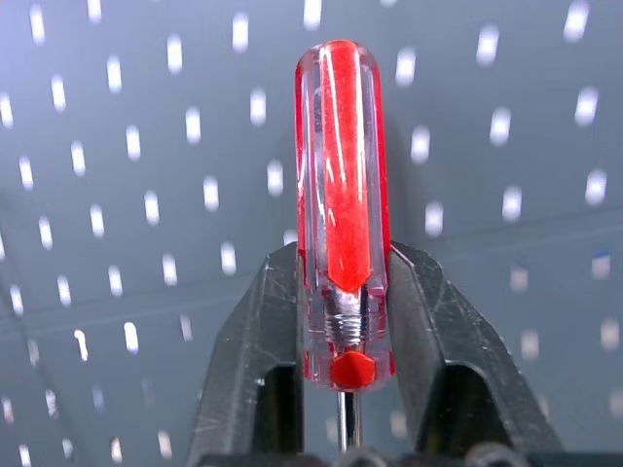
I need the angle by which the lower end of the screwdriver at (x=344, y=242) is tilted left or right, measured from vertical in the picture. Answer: 2 deg right
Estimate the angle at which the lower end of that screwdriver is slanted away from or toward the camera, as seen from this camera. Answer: 1 deg toward
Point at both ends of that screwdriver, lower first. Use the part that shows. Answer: (x=350, y=450) and (x=337, y=40)
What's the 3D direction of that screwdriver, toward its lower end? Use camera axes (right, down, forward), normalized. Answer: [0.03, 1.00, -0.05]
